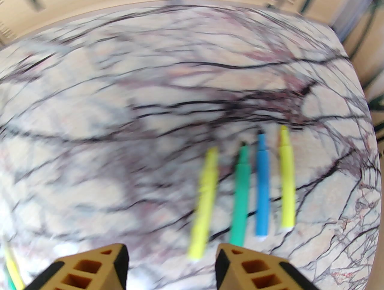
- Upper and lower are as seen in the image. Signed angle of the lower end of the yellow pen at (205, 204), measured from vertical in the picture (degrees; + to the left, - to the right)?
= 9
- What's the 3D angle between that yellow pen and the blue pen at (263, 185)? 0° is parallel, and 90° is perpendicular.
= 7 degrees
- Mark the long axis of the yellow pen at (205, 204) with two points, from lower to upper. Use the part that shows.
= (194, 260) and (213, 146)
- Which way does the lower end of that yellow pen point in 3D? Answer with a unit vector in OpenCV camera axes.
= x=-0.14, y=0.95, z=-0.29
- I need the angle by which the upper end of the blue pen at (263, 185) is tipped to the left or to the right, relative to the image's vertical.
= 0 degrees
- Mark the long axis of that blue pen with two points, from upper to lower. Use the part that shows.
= (260, 129) and (260, 240)
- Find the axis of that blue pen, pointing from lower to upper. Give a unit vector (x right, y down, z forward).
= x=0.03, y=-0.96, z=0.29
